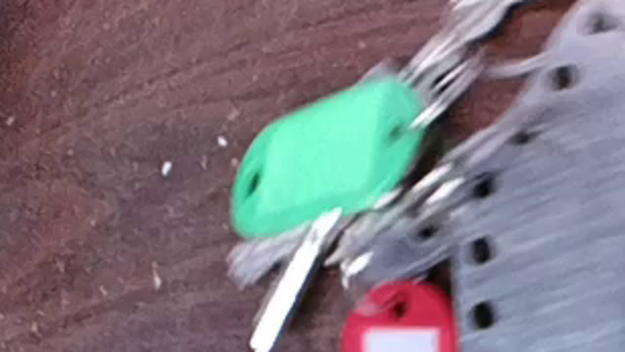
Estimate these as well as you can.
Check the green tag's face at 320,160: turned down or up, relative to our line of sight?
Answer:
up
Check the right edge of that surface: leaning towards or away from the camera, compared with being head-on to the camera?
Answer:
towards
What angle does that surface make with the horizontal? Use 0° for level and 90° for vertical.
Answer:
4 degrees
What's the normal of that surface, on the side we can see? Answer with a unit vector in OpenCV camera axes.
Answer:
[-0.75, -0.22, -0.62]
